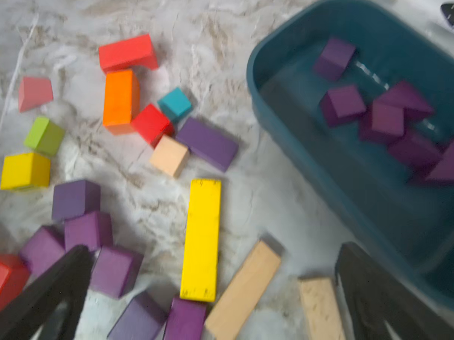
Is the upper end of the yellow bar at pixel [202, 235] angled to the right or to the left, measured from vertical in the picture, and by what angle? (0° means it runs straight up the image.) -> 6 degrees to the right
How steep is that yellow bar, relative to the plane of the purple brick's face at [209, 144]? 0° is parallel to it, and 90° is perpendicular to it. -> 2 degrees
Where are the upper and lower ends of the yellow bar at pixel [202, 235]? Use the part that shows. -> [207, 179] and [195, 300]
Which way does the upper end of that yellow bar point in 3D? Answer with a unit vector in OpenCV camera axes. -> x=0.08, y=-0.97, z=0.23
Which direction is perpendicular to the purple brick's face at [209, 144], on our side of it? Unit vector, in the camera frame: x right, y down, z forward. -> x=-0.02, y=-0.19, z=-0.98
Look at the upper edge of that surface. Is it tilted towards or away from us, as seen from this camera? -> Away from us
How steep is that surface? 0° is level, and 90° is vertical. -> 2 degrees
